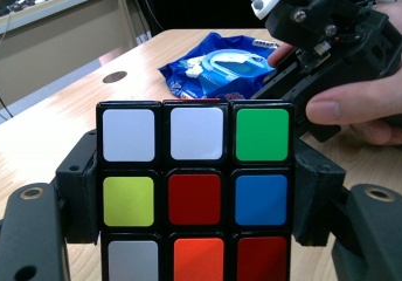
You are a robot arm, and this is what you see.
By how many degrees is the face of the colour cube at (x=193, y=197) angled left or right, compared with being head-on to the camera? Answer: Right by 6°.
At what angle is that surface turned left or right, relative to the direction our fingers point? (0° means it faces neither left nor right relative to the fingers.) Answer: Left by 2°.
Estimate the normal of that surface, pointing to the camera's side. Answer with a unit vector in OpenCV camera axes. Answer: (0.13, 0.01, -0.99)
